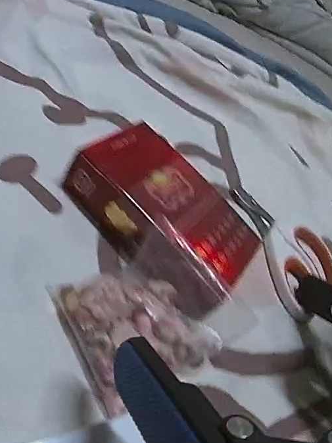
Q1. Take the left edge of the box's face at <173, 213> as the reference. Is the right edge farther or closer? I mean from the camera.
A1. Farther.

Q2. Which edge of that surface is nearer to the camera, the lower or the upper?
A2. The lower edge.

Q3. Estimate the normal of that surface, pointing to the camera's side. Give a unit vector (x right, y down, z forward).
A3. [0.51, -0.59, -0.63]

